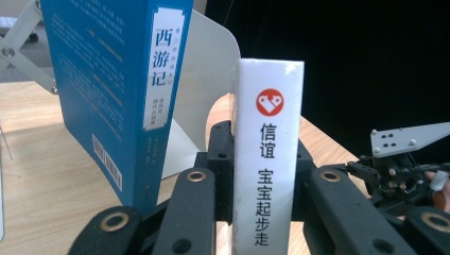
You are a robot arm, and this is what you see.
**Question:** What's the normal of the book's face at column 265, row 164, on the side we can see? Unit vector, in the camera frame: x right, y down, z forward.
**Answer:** x=-0.04, y=0.24, z=-0.97

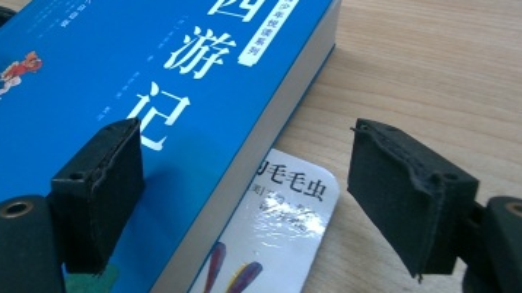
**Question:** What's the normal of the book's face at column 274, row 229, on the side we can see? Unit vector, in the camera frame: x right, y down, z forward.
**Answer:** x=-0.12, y=-0.44, z=-0.89

